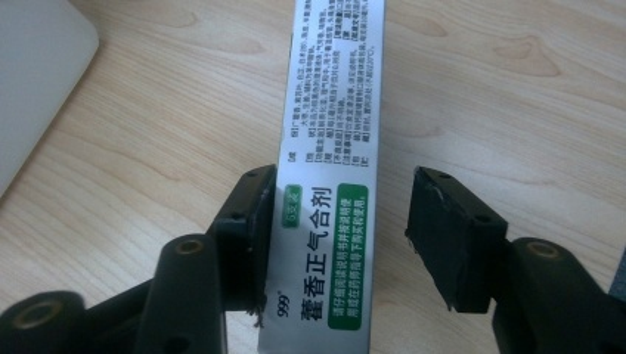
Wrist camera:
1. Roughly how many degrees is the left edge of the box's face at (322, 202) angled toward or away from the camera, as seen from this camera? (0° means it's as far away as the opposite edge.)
4 degrees away.
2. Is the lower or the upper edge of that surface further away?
Upper.
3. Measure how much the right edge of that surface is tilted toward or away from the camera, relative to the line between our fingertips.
6 degrees toward.
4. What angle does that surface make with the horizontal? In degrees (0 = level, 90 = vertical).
3 degrees.
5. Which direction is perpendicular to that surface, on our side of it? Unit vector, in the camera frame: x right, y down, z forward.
(-0.10, -0.22, -0.97)
